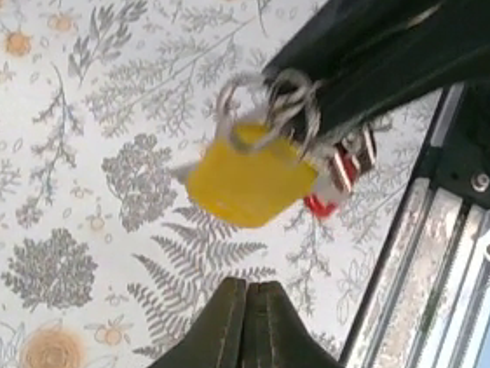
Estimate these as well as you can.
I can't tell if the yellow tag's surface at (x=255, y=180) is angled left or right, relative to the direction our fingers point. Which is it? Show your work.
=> Normal (right, down, forward): x=-0.21, y=0.79, z=-0.58
Fingers: x=0.01, y=-0.74, z=0.67
Result: Left
